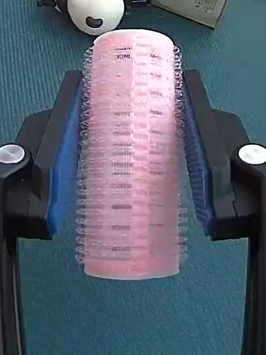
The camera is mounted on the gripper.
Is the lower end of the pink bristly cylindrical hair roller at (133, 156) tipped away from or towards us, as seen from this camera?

towards

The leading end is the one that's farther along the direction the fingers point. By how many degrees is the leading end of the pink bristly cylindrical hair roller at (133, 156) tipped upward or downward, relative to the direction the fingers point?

up by 39 degrees

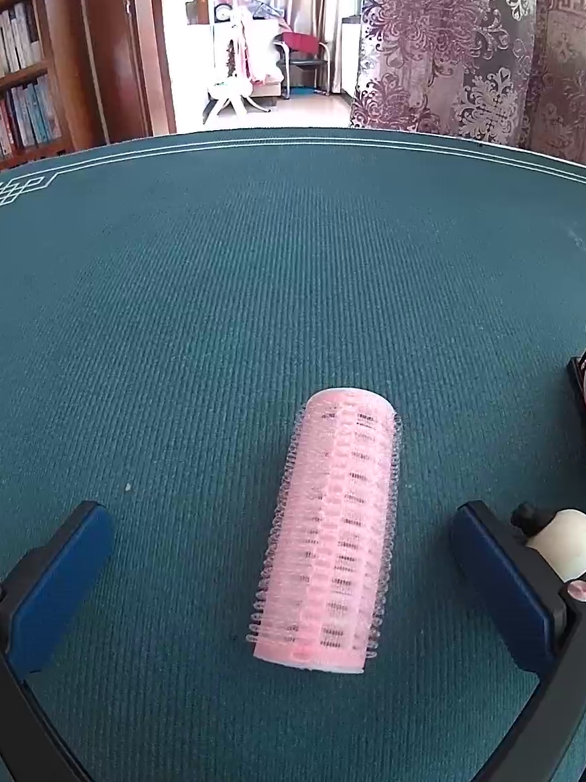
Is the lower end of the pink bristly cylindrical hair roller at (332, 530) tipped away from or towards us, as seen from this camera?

towards

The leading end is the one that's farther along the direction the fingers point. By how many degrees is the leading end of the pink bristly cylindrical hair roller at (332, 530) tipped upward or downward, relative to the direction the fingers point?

up by 41 degrees

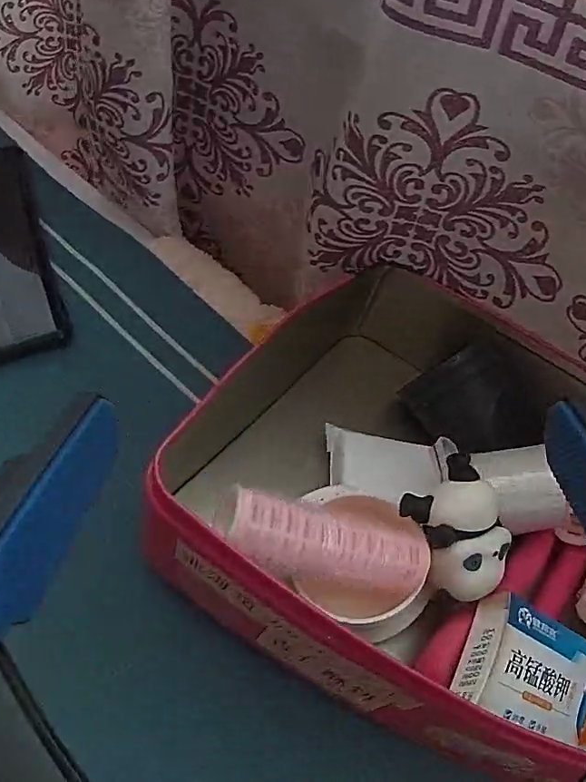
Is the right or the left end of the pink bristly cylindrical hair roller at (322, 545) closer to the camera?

left

